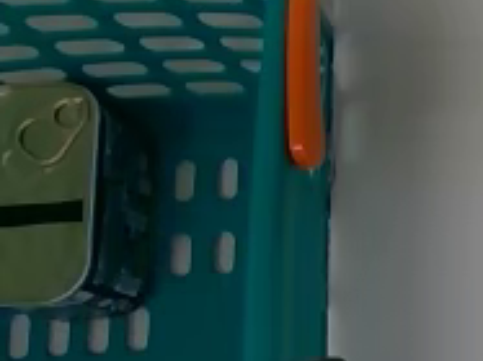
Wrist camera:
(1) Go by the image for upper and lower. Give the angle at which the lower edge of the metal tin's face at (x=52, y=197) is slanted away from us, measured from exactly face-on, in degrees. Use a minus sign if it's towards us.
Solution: -20
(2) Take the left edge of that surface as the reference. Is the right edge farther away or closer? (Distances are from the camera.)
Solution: closer
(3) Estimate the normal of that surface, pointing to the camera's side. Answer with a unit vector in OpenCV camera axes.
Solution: x=-0.44, y=-0.31, z=-0.84
